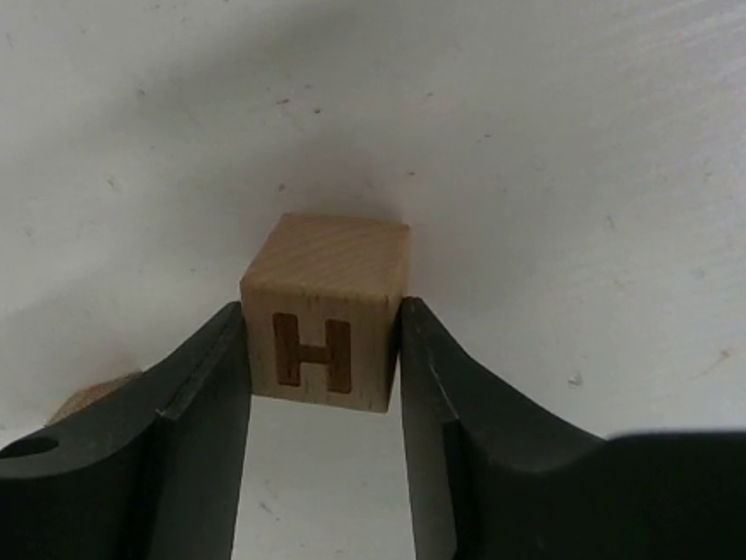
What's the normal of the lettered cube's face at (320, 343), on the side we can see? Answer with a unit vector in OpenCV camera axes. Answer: (-0.14, 0.49, -0.86)
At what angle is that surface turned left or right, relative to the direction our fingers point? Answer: Left by 11 deg
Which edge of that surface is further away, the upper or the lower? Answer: The lower edge
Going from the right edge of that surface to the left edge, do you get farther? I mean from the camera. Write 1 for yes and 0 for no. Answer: 1
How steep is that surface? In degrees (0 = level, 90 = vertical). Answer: 4 deg
